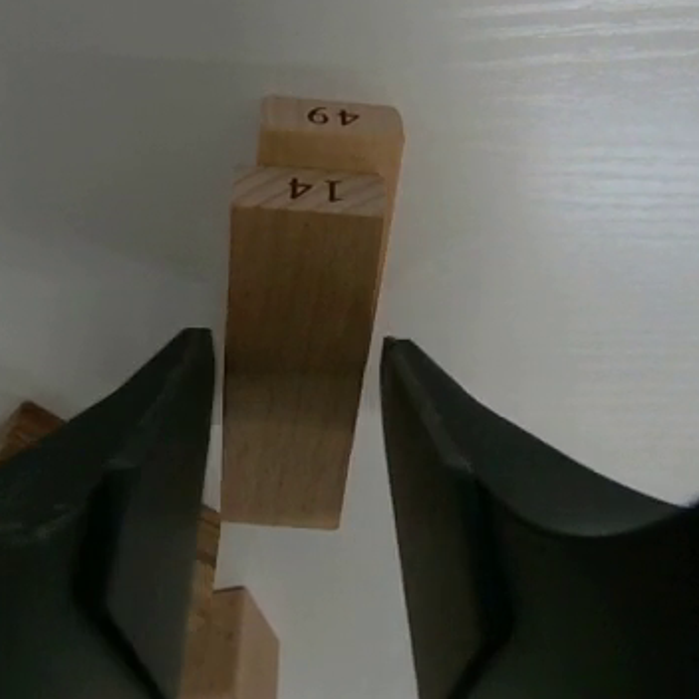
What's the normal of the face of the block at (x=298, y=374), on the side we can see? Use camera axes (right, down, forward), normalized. x=0.05, y=0.64, z=-0.77
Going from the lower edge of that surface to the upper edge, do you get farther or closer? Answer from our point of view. closer
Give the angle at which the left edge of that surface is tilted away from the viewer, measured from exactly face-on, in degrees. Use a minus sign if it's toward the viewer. 0
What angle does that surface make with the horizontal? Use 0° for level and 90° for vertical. 2°
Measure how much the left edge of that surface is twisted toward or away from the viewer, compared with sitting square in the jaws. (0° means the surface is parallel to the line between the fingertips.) 0°
